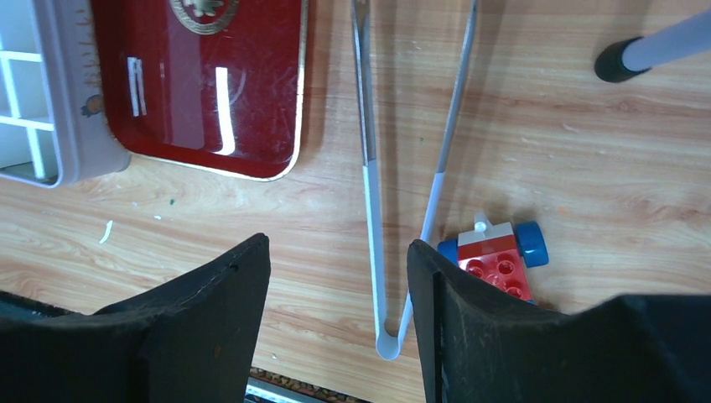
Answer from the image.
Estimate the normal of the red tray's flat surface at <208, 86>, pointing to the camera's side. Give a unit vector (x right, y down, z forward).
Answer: [-0.28, 0.30, -0.91]
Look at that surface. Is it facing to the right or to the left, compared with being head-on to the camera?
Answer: To the left
